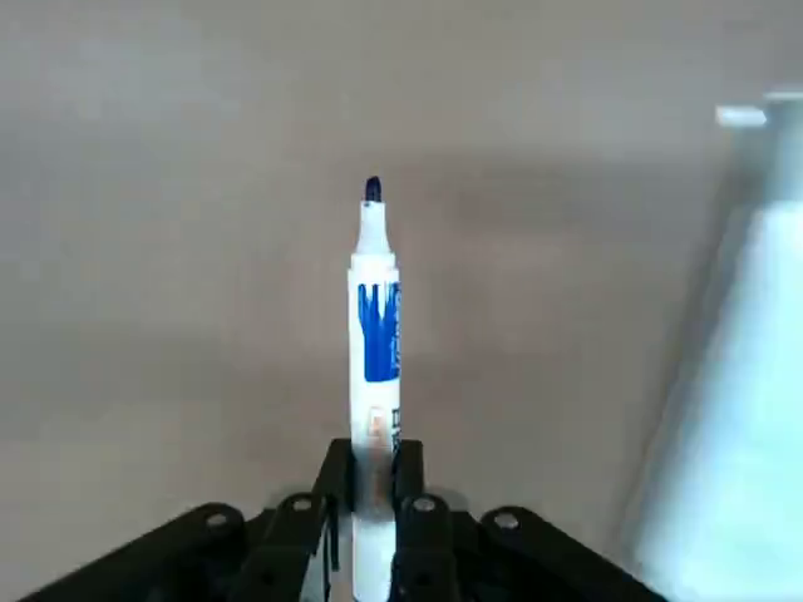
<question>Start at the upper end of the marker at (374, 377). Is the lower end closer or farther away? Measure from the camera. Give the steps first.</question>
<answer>Ends: lower (375, 601); upper (373, 177)
Axis, upper to lower (right, down, forward): x=0.00, y=1.00, z=0.09
Result: Farther away.</answer>
